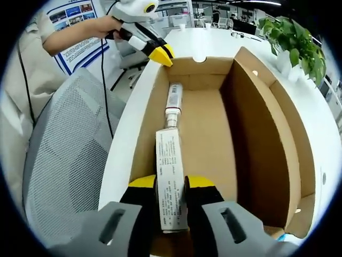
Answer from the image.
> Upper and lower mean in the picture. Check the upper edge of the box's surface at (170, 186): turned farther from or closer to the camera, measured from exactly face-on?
Farther.
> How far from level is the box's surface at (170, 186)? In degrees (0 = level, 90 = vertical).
8 degrees.
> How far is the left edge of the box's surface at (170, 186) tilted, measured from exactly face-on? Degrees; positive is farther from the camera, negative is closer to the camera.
4
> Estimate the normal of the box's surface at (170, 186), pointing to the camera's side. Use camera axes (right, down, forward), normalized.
[-0.06, -0.62, -0.78]
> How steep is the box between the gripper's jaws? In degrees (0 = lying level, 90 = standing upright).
4 degrees.
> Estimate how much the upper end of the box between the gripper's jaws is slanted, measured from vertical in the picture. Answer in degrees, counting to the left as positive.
3
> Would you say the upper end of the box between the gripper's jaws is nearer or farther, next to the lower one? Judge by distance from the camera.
Farther.
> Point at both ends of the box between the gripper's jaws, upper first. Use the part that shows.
(168, 128) and (173, 232)
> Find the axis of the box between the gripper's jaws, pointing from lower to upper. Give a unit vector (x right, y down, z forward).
[-0.05, -0.80, 0.60]
